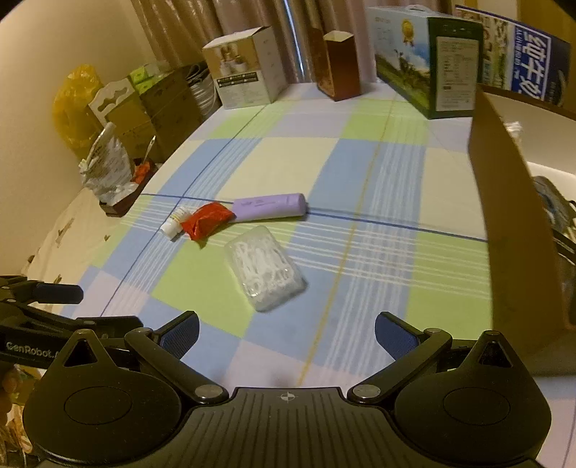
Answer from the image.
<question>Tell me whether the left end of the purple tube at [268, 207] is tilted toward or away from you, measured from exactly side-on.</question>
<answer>Away</answer>
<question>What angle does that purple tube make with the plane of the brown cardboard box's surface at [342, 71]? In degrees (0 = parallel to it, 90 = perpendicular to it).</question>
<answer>32 deg</answer>
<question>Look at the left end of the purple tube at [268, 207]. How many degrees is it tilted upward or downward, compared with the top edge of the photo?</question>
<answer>6 deg down</answer>
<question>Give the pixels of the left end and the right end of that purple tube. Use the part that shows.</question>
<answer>[229, 212] and [306, 203]</answer>
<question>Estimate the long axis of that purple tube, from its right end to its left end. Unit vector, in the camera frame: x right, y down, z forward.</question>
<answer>(-0.90, 0.05, 0.42)</answer>
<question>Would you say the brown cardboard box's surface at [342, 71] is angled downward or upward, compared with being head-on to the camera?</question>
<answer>Down</answer>
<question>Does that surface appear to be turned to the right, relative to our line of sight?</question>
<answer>Yes</answer>
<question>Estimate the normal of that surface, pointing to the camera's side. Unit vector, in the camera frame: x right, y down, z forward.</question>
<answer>(0.31, 0.69, -0.65)</answer>
